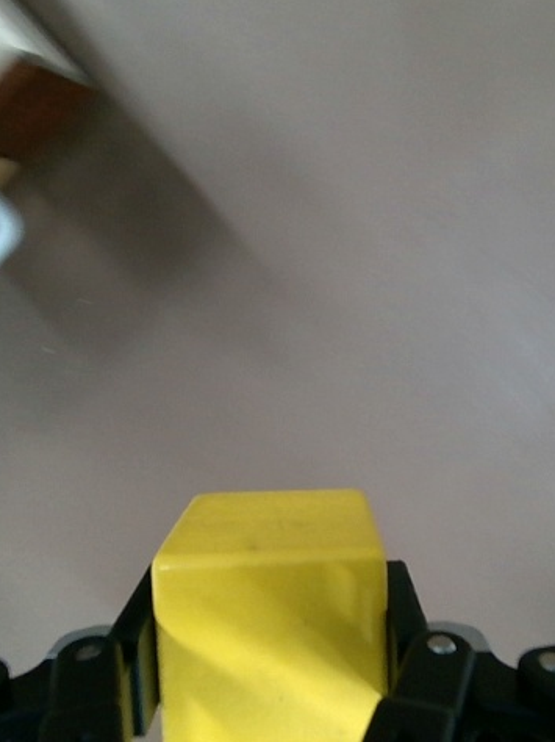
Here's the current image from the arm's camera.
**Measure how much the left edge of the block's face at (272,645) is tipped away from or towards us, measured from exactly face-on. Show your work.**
Normal (right, down, forward): (-0.09, 0.05, -0.99)
Result: away by 6°

